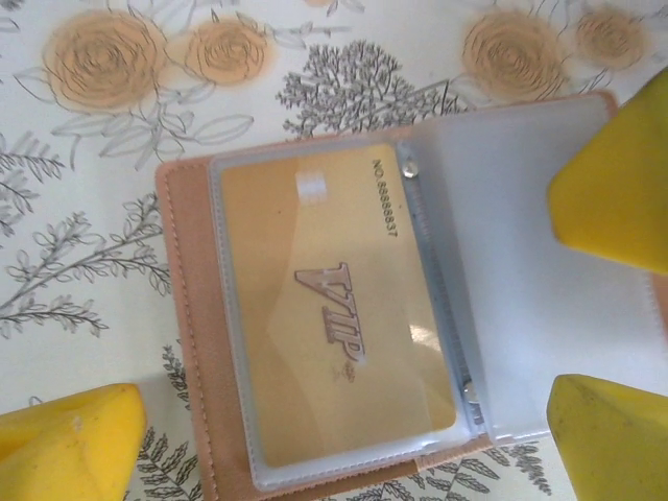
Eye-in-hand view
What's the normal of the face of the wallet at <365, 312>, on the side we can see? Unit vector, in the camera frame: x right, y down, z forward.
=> x=0.03, y=-0.19, z=-0.98
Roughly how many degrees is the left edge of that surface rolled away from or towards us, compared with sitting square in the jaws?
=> towards by 3 degrees
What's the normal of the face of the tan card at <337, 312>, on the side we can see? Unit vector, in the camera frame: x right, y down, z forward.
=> x=0.05, y=-0.20, z=-0.98
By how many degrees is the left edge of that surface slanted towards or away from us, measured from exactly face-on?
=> towards by 4 degrees
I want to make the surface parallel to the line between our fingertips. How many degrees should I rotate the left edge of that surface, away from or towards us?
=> turn it away from us by 5 degrees
